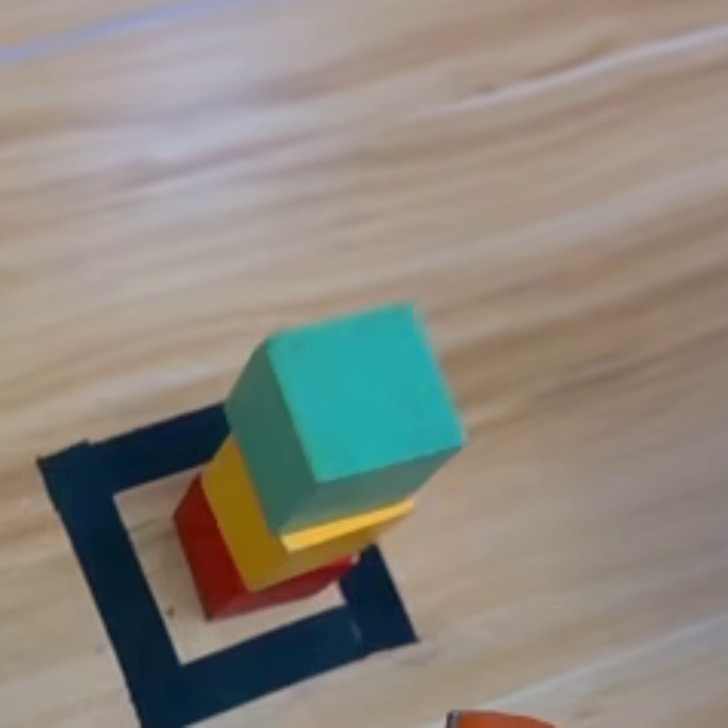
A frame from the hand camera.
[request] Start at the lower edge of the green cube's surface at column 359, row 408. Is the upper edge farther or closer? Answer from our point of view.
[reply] Farther.
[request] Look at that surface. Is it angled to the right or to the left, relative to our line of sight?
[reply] Right.
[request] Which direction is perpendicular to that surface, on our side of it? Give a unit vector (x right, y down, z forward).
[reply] x=0.34, y=-0.41, z=-0.85
